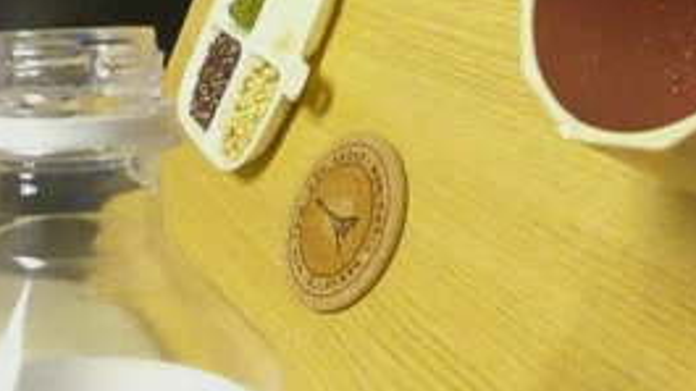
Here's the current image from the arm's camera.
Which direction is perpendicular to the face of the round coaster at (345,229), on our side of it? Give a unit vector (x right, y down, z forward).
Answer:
x=-0.74, y=-0.28, z=-0.61
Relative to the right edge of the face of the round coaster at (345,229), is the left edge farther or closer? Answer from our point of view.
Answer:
Farther
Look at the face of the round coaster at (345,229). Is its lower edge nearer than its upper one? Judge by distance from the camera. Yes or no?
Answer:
Yes
